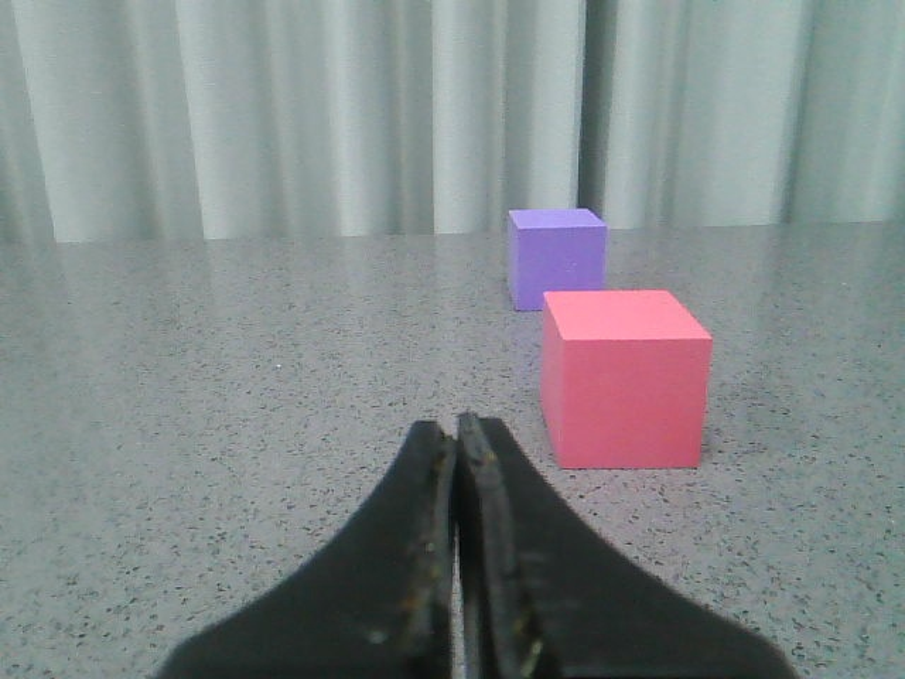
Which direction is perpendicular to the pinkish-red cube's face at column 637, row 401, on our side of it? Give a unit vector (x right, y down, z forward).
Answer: [-0.01, 0.40, -0.92]
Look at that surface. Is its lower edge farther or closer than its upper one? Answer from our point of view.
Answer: Farther
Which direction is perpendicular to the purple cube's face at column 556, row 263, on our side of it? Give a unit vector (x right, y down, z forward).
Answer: [0.07, 0.41, -0.91]
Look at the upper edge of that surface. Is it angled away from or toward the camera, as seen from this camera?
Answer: Toward the camera
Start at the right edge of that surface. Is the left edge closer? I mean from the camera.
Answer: Yep
